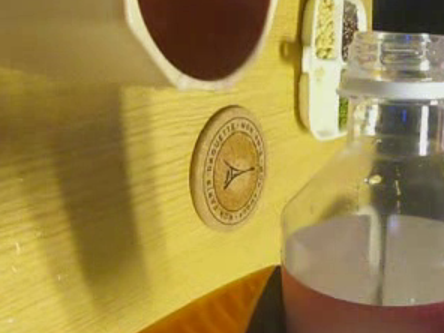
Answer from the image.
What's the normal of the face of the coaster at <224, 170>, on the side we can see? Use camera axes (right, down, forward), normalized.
[0.79, 0.05, -0.62]
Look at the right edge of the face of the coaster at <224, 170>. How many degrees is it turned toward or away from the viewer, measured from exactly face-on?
52° away
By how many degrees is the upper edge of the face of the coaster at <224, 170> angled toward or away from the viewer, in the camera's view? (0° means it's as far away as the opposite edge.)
5° toward
